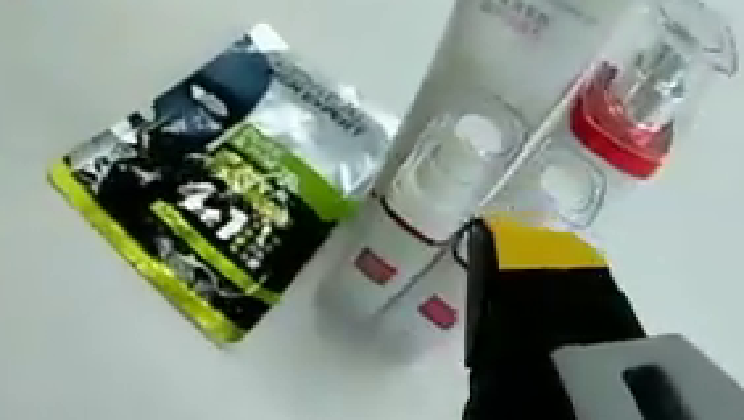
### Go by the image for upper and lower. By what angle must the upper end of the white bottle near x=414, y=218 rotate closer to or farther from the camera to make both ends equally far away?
turn it 47° farther from the camera

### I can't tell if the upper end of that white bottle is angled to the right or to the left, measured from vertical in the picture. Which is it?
right

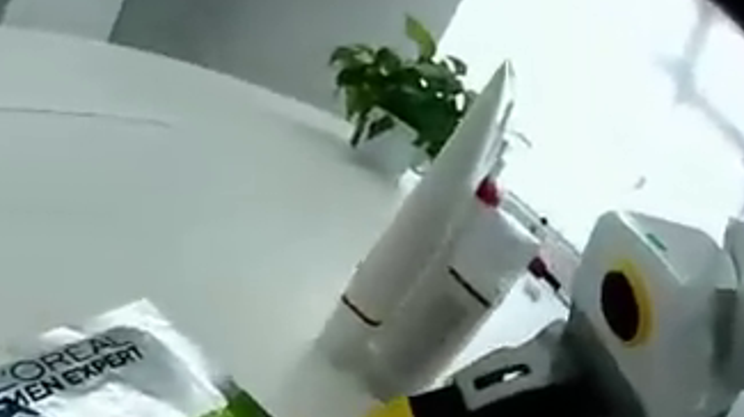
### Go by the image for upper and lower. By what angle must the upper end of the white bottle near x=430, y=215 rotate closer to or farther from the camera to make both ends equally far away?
turn it 10° farther from the camera

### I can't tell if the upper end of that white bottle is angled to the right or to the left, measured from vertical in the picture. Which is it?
right

